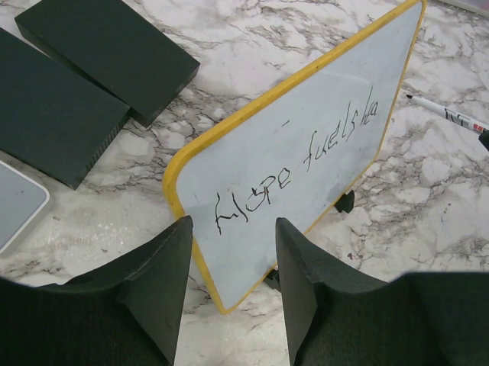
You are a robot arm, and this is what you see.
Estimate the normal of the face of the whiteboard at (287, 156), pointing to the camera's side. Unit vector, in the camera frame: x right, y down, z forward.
(0.71, 0.47, -0.52)
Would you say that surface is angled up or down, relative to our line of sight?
Down.
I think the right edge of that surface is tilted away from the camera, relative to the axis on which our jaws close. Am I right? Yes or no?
Yes.
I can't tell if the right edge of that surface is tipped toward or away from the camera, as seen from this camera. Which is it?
Away.
